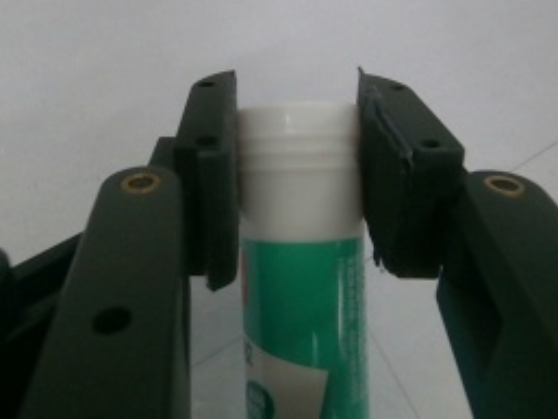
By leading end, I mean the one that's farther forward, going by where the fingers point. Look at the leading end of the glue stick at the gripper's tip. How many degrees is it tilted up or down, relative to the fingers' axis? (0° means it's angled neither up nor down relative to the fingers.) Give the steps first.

Ends: upper [299, 103]; lower [306, 418]
Axis, lower to upper (right, down, forward): x=-0.02, y=-1.00, z=-0.10
Fingers: x=-0.03, y=-0.40, z=0.92
Result: Up by 72°.

